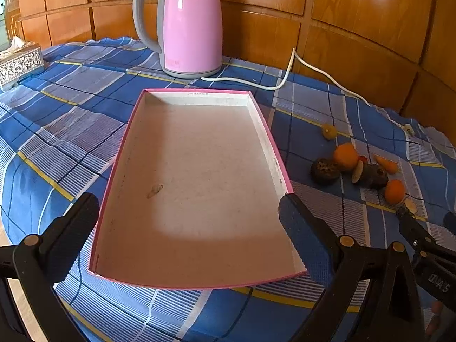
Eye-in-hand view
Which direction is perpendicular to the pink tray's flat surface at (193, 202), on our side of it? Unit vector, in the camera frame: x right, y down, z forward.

(0.14, -0.65, -0.75)

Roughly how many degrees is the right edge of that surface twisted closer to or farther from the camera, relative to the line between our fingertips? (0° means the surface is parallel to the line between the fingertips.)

0°

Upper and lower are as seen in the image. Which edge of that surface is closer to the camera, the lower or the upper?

lower

